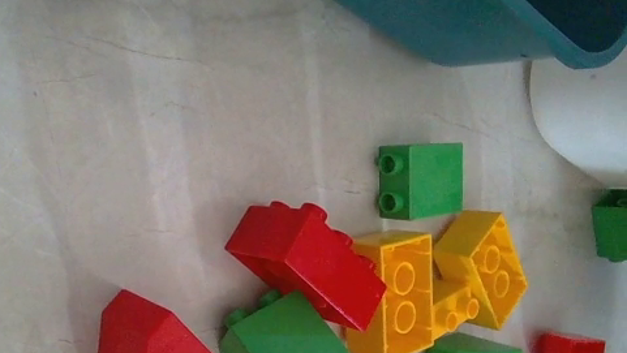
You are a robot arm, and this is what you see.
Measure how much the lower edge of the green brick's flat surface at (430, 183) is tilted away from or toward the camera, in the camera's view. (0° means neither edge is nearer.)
4° away.
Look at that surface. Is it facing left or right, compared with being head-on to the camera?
Right.
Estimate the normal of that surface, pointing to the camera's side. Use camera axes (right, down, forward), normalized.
x=0.70, y=0.02, z=-0.72
